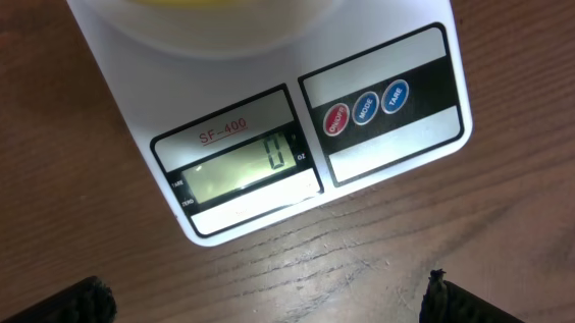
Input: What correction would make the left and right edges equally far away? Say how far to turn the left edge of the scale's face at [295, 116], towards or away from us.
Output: Turn it away from us by 8 degrees.
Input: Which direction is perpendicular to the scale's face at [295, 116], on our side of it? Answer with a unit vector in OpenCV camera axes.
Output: [0.11, 0.25, -0.96]
